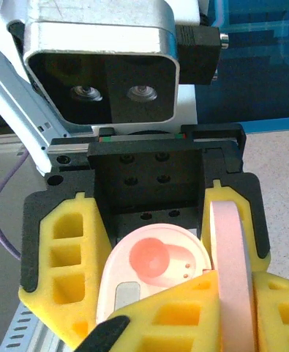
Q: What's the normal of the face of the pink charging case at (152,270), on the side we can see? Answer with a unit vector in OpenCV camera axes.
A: [-0.22, -0.42, -0.88]
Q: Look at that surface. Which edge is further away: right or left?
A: left
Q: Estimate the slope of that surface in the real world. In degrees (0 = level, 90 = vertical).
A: 23 deg
